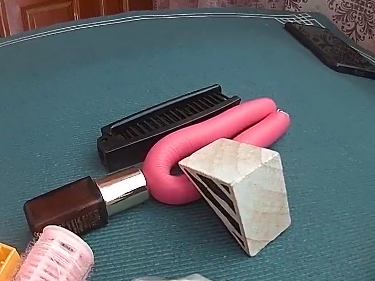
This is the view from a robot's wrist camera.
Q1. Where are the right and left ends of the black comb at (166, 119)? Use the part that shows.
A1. (235, 88) and (98, 154)

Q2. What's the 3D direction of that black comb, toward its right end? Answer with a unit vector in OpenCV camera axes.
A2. [0.73, -0.41, 0.55]

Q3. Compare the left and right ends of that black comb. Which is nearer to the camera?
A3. The left end.

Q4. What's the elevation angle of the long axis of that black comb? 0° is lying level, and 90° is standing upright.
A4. 1 degree.

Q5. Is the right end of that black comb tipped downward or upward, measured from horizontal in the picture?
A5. Upward.

